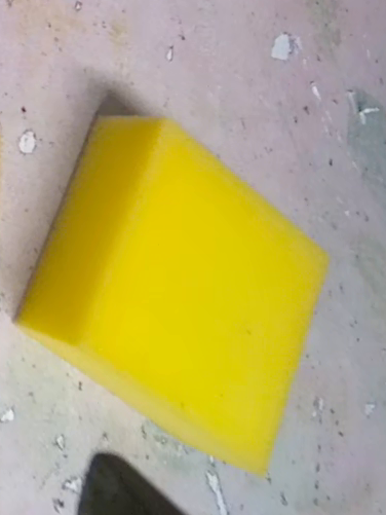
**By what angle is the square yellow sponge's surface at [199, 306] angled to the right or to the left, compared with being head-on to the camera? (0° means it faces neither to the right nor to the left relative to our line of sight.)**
53° right

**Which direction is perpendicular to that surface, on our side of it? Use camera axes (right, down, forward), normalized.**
x=0.79, y=0.13, z=-0.60

